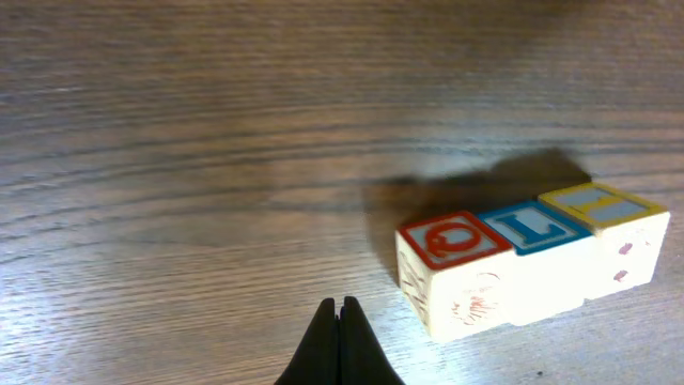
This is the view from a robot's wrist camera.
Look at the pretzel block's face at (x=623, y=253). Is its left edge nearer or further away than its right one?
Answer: nearer
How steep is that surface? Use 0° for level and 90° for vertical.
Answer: 1 degree
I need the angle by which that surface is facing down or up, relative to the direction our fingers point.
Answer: up by 6 degrees
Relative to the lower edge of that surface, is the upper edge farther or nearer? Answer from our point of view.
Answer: nearer
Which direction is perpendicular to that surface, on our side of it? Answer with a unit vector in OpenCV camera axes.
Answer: [0.23, 0.34, -0.91]
